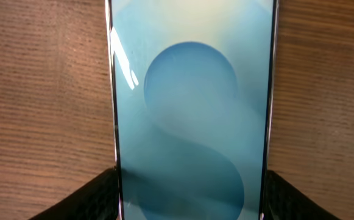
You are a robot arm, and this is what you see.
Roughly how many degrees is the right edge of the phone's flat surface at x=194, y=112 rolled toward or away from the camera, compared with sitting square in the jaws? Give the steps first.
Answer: Normal (right, down, forward): x=-0.11, y=0.15, z=-0.98
Line between the fingertips: x=1.00, y=0.01, z=-0.07
Result: 2 deg toward.
